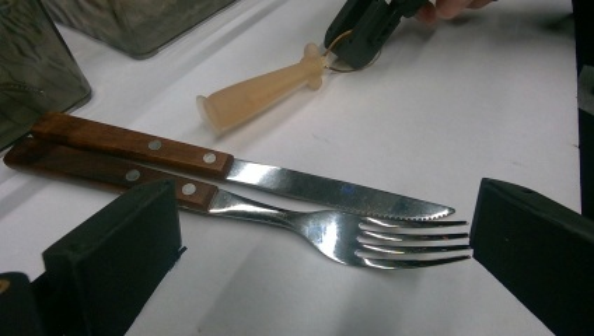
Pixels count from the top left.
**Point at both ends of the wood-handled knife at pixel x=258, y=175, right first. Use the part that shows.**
x=451, y=220 and x=33, y=123

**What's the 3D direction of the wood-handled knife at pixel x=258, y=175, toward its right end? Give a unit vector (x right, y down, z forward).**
[0.97, 0.23, 0.00]

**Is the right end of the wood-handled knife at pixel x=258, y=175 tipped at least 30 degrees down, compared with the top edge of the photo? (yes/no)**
no

